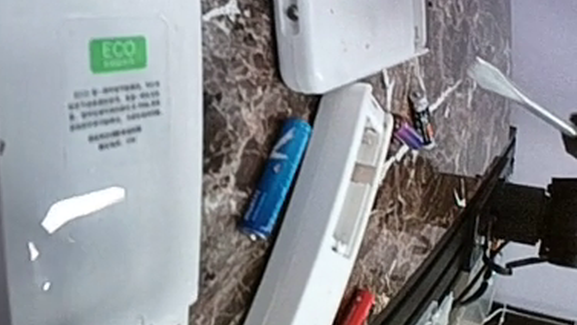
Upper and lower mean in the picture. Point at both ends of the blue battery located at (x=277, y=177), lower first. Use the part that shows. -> (x=251, y=235) and (x=301, y=118)
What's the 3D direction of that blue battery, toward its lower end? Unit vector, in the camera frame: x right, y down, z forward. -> x=-0.36, y=0.87, z=-0.33
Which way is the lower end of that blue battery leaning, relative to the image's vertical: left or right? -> left
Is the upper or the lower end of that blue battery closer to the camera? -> the lower end
